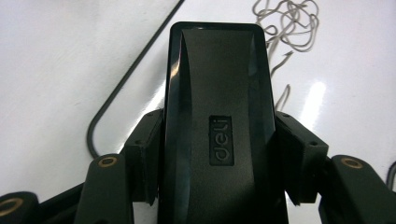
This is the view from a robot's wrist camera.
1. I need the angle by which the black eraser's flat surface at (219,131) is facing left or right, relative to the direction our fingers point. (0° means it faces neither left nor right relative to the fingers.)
3° right
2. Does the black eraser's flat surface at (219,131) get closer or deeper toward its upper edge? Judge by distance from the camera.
Deeper
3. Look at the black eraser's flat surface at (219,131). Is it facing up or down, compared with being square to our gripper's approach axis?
Up
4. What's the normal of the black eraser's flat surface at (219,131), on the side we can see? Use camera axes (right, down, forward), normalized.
(0.04, -0.30, -0.95)
